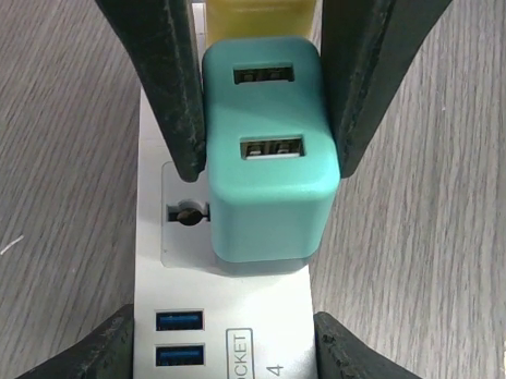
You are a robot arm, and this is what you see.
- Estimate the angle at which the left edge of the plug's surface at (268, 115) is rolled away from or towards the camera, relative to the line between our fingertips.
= 0 degrees
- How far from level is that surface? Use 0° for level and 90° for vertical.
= 3 degrees
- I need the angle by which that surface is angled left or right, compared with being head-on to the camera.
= 5 degrees right
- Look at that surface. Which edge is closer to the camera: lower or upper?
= lower
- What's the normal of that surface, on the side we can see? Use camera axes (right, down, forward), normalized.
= x=0.04, y=-0.45, z=-0.89
